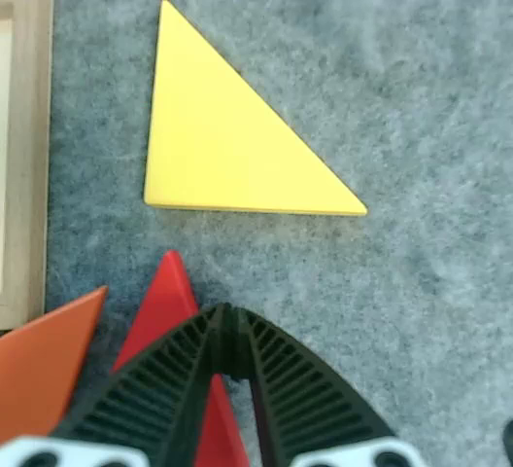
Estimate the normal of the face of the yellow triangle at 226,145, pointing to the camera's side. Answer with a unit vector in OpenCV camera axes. (-0.14, -0.16, -0.98)
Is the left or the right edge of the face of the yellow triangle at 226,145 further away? left
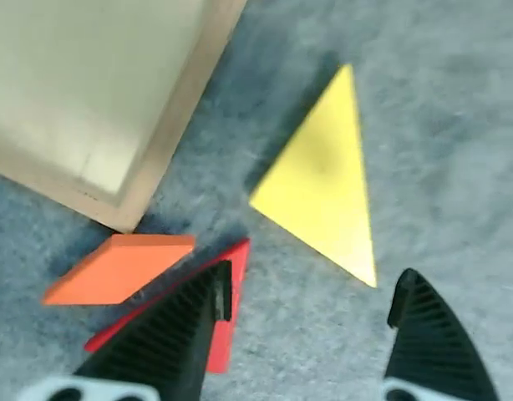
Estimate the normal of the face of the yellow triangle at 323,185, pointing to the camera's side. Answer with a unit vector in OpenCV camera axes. (0.00, 0.24, -0.97)
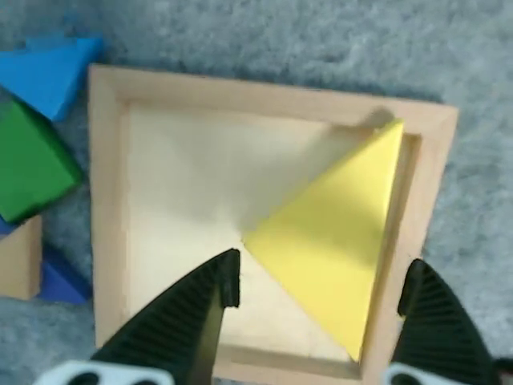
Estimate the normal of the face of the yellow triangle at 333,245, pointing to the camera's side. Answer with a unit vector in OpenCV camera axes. (-0.13, 0.28, -0.95)
